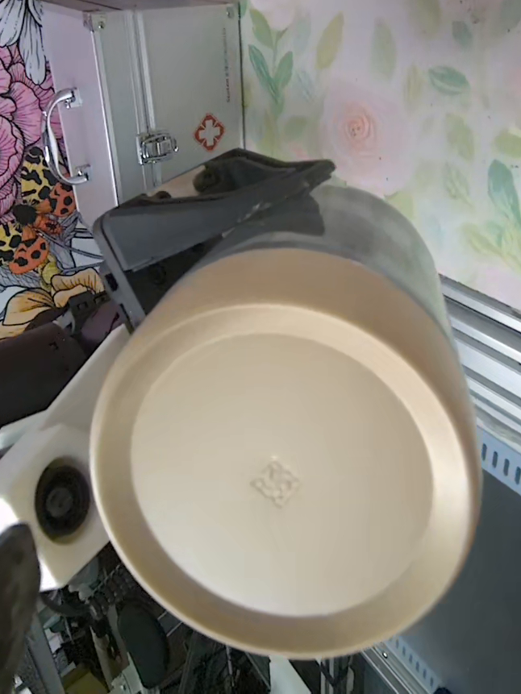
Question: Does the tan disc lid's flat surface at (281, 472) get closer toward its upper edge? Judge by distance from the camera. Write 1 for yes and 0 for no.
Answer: 1

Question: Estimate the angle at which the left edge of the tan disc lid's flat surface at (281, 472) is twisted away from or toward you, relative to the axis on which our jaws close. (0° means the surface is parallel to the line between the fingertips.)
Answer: away by 11°

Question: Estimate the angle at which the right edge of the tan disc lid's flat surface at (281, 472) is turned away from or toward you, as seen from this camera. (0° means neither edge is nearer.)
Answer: toward by 17°

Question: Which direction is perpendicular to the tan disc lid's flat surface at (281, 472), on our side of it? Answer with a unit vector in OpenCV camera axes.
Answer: [-0.27, 0.43, -0.86]

